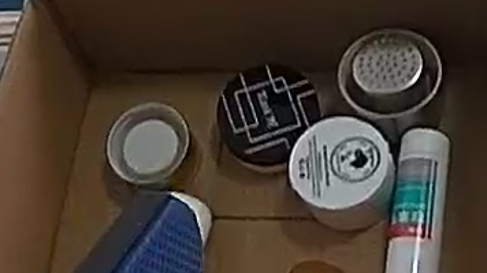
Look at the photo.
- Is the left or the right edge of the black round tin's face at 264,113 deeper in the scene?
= the left edge
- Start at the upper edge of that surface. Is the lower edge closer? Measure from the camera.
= yes
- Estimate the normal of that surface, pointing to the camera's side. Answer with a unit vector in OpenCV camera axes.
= [-0.22, -0.47, -0.86]
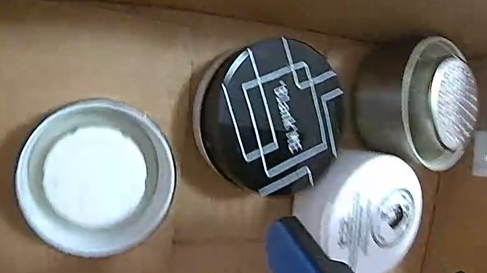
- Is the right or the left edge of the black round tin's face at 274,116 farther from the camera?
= the right edge
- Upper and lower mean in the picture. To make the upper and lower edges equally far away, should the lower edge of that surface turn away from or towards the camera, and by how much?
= turn it towards the camera by 1 degree
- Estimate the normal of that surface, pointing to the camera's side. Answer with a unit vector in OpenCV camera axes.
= [0.42, 0.07, -0.91]
